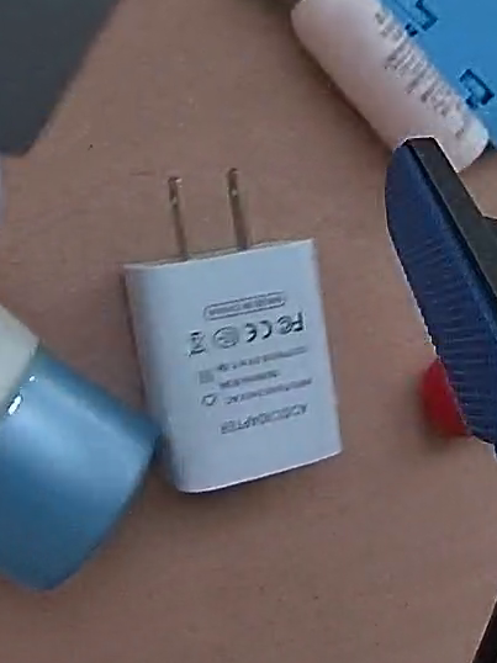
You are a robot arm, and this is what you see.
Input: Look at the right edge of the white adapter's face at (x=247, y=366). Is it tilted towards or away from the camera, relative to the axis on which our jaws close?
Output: away from the camera
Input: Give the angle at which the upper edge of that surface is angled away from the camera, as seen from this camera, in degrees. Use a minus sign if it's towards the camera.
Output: -9
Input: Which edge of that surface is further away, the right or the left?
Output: the right edge
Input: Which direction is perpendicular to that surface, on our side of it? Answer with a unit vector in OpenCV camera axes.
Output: x=0.34, y=0.10, z=-0.94
